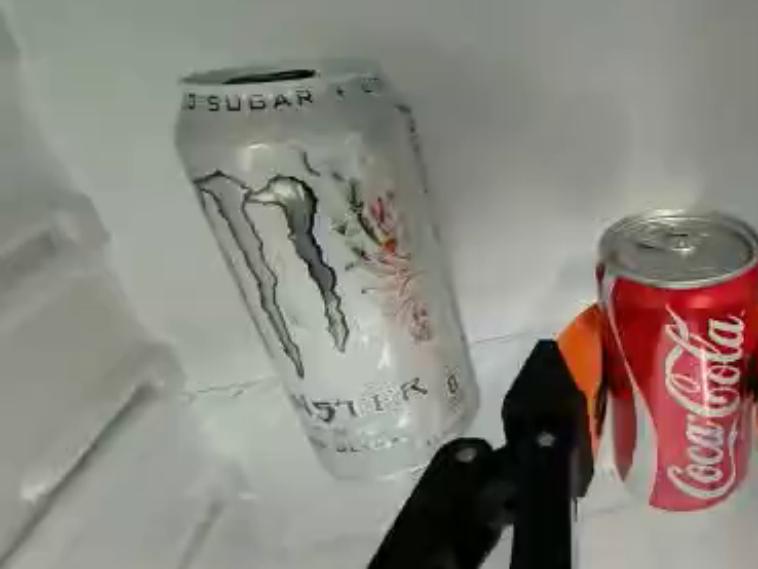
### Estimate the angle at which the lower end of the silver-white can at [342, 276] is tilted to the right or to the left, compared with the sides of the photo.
19 degrees right.

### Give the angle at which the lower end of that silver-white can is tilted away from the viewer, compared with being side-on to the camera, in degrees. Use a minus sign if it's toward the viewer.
26

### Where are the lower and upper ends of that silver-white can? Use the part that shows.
[411, 469] and [270, 66]

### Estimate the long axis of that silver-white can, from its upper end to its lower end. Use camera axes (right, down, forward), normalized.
(0.26, 0.87, 0.42)

